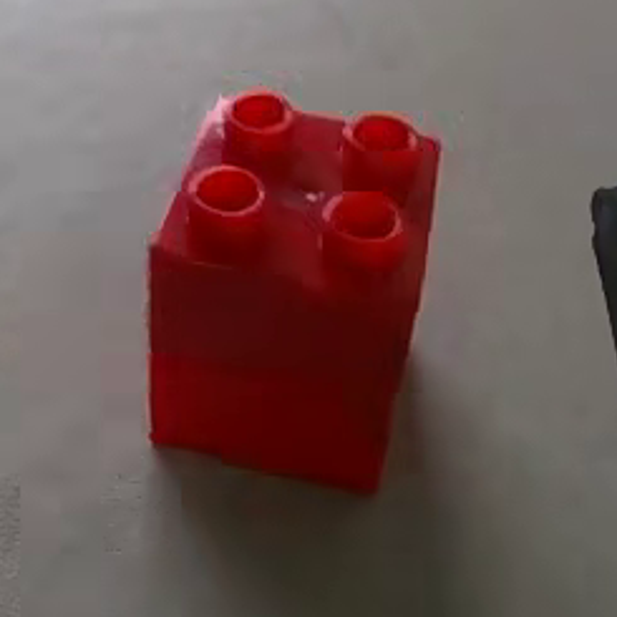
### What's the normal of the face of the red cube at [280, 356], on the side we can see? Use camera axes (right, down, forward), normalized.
x=-0.17, y=0.69, z=-0.71

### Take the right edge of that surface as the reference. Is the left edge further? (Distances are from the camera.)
Yes

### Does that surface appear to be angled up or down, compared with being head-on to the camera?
Down

